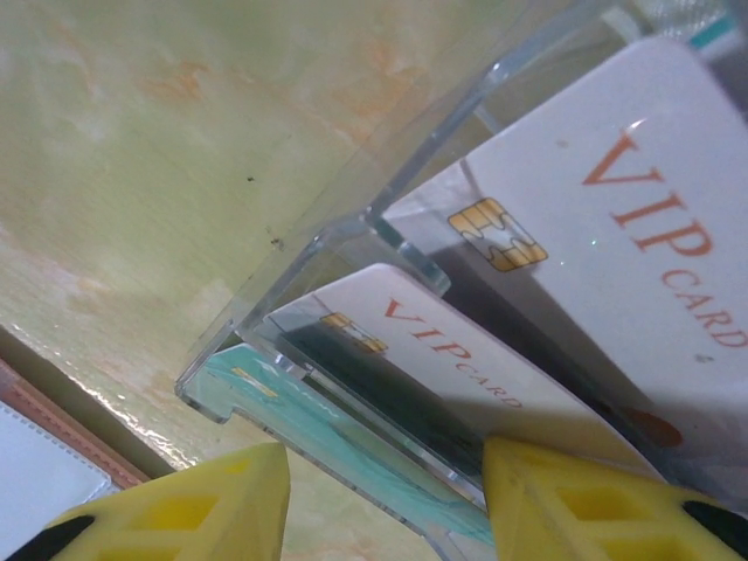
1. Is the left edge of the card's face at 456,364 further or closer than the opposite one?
Further.
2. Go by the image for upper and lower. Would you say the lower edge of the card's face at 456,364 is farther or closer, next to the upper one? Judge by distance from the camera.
Farther.
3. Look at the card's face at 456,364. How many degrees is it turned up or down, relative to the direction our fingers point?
Down by 28°.
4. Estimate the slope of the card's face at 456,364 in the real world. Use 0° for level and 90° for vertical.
53°.
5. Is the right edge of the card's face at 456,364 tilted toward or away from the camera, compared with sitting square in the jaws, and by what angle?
Toward by 22°.
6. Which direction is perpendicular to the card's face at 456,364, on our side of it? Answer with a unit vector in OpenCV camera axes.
[-0.37, 0.75, -0.55]
